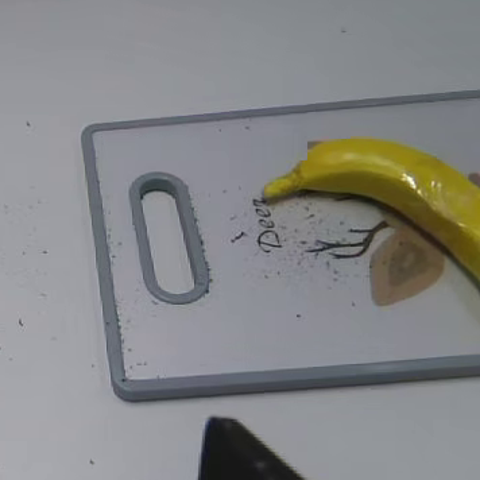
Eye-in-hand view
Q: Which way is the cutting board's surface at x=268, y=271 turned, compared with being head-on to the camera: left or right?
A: Right
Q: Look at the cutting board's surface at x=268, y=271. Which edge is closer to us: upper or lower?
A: Lower
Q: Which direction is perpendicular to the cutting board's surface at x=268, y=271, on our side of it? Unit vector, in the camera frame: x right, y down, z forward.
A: x=0.15, y=-0.65, z=-0.75
